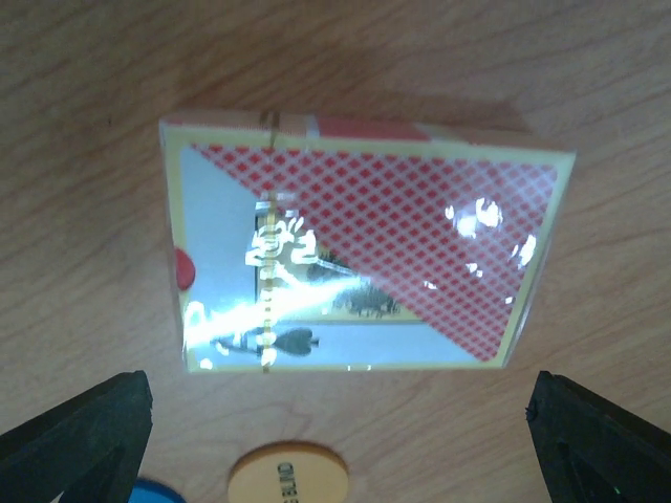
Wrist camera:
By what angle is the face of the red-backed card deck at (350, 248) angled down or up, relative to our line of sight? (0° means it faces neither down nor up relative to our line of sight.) 26 degrees down
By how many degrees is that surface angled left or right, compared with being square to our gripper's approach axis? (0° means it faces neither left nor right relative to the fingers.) 8 degrees right
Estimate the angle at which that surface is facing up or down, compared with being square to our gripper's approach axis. 1 degree down
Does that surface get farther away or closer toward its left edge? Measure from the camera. closer
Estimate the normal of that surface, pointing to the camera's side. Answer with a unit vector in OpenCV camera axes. (0.12, 0.44, -0.89)
